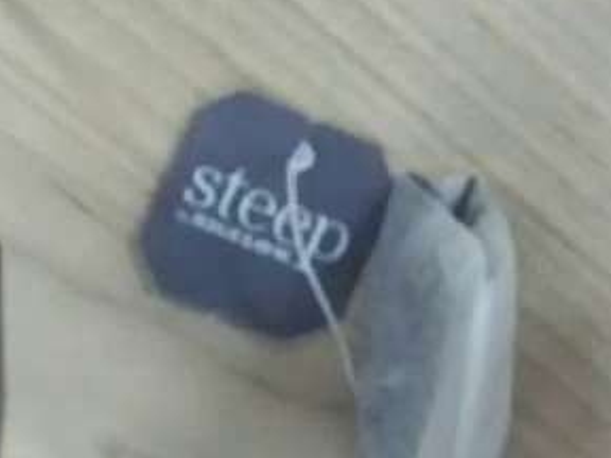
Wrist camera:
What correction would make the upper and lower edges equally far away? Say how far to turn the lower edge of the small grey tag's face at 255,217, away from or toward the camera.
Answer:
turn it 11° toward the camera
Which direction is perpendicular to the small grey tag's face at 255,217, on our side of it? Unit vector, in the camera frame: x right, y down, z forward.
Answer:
(0.11, 0.20, -0.97)
